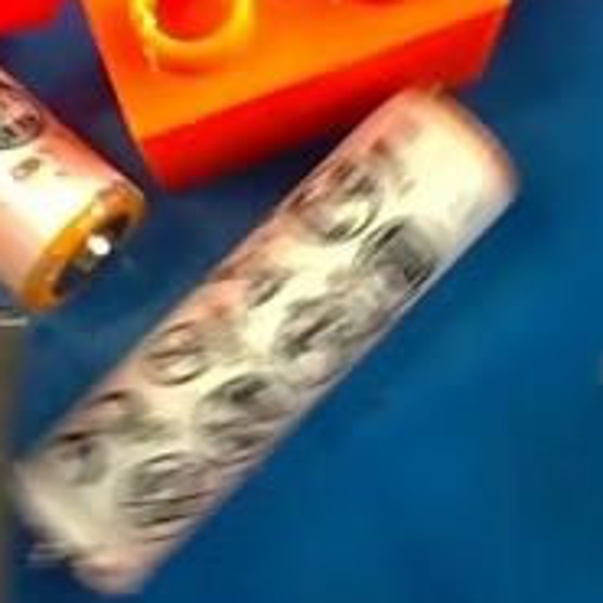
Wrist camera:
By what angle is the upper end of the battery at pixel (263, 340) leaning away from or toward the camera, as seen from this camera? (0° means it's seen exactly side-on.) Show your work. Ends: upper (468, 115); lower (59, 563)
Axis, lower to upper (right, down, forward): [0.67, -0.73, 0.11]
Result: 4° away
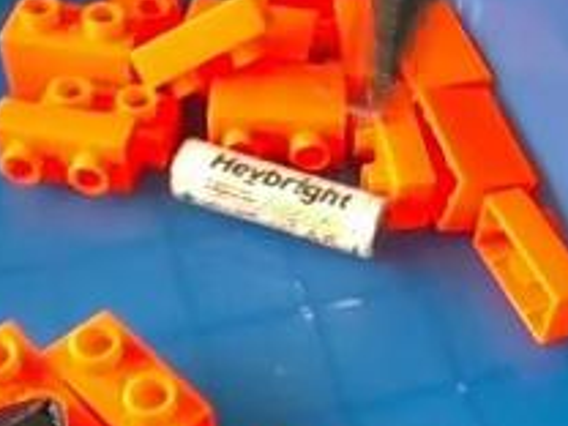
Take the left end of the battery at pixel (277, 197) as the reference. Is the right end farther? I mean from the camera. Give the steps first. Ends: right (380, 231); left (172, 163)
Axis, left to right (right, down, forward): [0.91, 0.30, -0.28]
Result: nope
